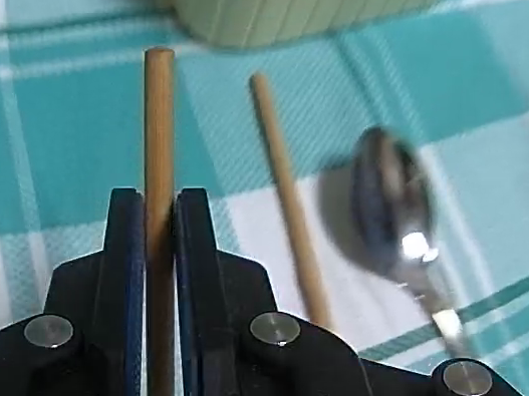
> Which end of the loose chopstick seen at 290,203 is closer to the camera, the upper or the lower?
the lower end
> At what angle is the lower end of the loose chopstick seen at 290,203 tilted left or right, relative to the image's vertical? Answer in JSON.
{"direction": "right", "degrees": 15}
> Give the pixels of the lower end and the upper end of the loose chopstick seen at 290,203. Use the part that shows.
323,334 and 254,72
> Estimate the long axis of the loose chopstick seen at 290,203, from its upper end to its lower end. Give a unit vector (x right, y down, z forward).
(0.23, 0.91, -0.35)
